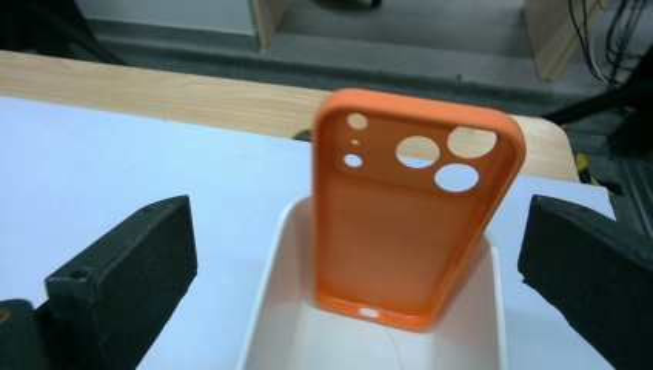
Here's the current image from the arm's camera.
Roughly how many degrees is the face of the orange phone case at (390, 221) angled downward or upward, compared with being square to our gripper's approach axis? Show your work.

Normal (right, down, forward): [-0.24, 0.66, -0.71]
Fingers: [-0.01, -0.31, 0.95]
Result: 25 deg downward

